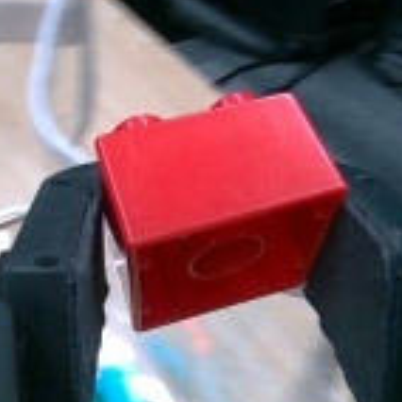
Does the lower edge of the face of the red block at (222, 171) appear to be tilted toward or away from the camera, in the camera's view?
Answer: toward the camera
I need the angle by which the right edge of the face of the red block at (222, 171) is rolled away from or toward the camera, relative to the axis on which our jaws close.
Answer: 2° toward the camera
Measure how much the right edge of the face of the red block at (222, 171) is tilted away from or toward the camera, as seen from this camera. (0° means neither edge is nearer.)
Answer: 4° away from the camera
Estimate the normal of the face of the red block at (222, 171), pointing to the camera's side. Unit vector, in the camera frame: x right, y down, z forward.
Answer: [0.04, -0.53, -0.84]
